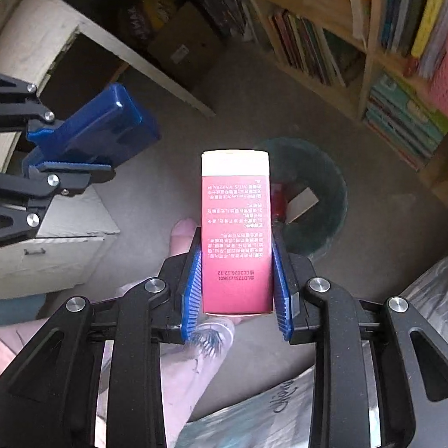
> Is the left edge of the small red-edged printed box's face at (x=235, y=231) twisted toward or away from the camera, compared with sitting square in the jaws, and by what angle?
away by 1 deg
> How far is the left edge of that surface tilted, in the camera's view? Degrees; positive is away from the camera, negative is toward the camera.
1
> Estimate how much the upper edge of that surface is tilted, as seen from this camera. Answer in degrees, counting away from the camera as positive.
3
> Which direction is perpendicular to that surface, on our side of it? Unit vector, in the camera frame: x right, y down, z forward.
(-0.07, -0.08, -0.99)
